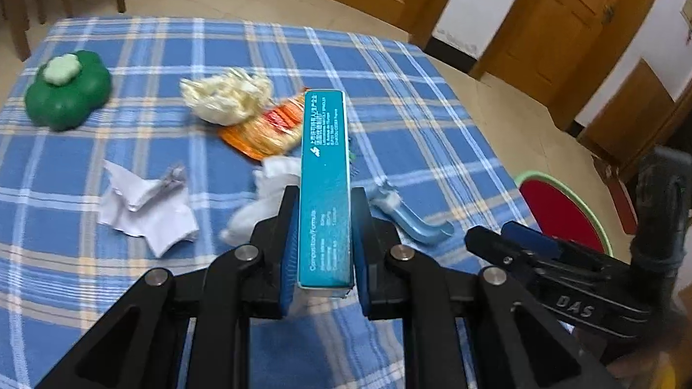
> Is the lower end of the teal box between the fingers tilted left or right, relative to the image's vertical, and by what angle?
0°
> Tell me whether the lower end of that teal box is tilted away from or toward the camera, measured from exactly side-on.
toward
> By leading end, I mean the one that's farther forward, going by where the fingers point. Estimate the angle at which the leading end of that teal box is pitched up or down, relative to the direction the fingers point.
38° up
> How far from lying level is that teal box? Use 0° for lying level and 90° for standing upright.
8°
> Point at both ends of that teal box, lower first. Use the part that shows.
(325, 296) and (325, 89)
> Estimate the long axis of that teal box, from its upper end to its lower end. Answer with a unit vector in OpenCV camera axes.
x=0.03, y=0.92, z=-0.38
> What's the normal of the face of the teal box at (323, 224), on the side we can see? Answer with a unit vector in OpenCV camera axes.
x=0.01, y=-0.40, z=-0.92
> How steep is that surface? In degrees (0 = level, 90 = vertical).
20°
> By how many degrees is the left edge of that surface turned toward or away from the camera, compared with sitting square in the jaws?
3° away
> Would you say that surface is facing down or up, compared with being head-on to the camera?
up
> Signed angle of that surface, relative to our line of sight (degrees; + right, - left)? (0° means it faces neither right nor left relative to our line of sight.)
-4
